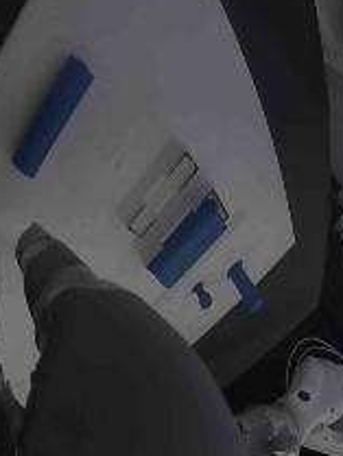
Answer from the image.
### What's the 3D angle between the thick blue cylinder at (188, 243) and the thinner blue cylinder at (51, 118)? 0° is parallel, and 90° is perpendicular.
3°

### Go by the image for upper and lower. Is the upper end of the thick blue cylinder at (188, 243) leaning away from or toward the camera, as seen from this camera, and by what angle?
toward by 7°

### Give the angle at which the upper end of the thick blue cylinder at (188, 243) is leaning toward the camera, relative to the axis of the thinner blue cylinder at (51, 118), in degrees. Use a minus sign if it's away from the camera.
2

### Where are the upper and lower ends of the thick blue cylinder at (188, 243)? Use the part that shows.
(220, 207) and (156, 279)

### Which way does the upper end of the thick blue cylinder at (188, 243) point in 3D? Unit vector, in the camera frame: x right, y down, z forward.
(0.72, -0.68, -0.13)

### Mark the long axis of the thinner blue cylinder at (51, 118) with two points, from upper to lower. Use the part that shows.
(83, 64) and (21, 171)

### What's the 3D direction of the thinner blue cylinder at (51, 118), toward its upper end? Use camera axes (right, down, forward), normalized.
(0.71, -0.70, -0.08)

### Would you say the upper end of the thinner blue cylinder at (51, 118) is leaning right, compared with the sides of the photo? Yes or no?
yes

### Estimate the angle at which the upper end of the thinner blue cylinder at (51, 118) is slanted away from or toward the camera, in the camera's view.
toward by 7°

